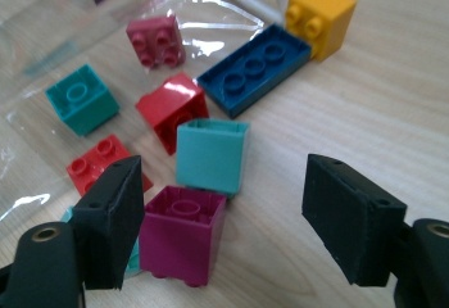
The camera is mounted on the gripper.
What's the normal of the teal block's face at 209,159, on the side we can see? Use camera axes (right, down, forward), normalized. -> (-0.14, 0.25, -0.96)
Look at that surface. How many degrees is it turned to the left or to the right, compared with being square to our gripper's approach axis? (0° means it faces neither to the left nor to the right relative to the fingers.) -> left by 13°
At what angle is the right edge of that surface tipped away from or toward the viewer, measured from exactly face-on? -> toward by 12°
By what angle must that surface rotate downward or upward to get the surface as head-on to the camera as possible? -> turn it up by 16°
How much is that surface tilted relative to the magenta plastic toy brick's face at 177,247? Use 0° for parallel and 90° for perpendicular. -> 2°
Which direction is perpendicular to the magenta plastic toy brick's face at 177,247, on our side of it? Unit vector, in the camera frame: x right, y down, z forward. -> (-0.15, 0.22, -0.96)
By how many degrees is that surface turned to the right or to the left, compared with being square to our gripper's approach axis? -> left by 14°
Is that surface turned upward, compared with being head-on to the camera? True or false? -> false
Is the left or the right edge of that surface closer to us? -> right
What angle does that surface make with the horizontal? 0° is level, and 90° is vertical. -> 39°
